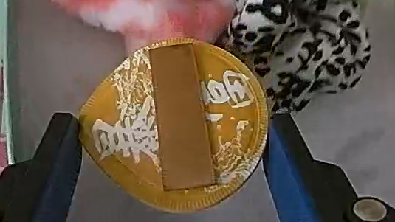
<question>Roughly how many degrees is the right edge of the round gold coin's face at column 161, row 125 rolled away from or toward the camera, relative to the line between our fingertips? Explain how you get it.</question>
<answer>Normal (right, down, forward): [-0.04, -0.26, -0.96]
Line between the fingertips: [1.00, 0.00, 0.08]
Result: Toward by 7°.</answer>
